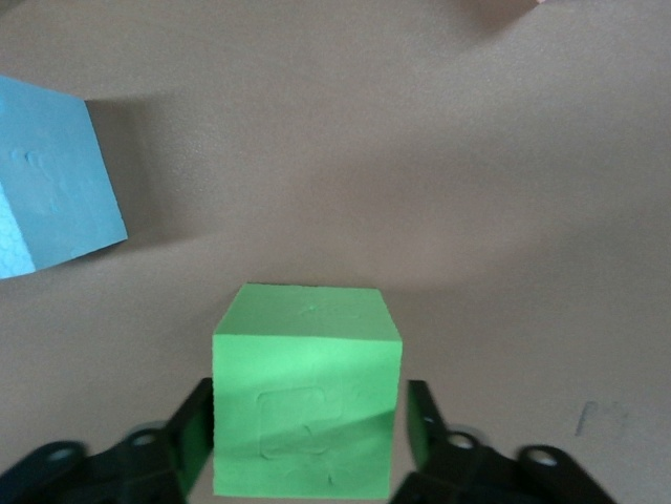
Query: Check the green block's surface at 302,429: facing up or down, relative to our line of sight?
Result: down
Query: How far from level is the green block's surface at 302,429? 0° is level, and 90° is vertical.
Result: 1 degree
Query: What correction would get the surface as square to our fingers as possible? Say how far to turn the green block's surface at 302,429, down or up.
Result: turn it 8 degrees up
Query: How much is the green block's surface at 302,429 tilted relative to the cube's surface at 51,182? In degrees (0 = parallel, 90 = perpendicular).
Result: 89 degrees
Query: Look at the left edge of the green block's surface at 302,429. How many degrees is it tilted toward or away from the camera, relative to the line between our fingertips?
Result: 3 degrees toward
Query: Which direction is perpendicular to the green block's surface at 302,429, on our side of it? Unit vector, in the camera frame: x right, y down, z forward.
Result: x=0.05, y=0.21, z=-0.98
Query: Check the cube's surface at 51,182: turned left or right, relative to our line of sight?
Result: right
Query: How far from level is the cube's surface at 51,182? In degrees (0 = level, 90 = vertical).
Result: 89 degrees
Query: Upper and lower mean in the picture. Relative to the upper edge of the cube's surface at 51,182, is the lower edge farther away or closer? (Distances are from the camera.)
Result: closer
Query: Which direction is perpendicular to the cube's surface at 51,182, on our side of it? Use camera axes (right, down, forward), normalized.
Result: x=0.97, y=-0.23, z=0.01
